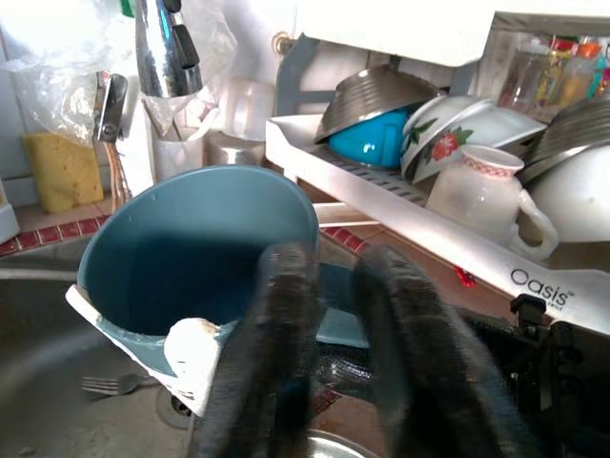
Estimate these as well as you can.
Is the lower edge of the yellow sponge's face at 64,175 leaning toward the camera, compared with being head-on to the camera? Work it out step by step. Normal (right, down, forward): [0.62, 0.39, -0.68]
Result: nope
